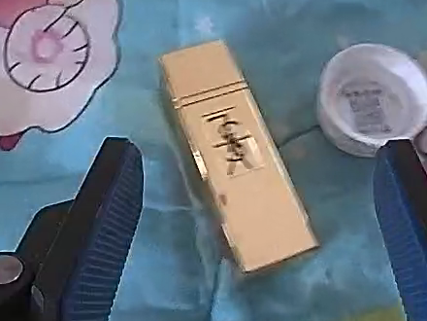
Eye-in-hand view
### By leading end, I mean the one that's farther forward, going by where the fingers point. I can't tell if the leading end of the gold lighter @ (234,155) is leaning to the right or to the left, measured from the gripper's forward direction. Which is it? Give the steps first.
Ends: upper (189,44); lower (281,264)
Axis, lower to upper (right, down, forward): [-0.34, -0.87, 0.34]
Fingers: [0.06, -0.51, 0.86]
Result: Left.

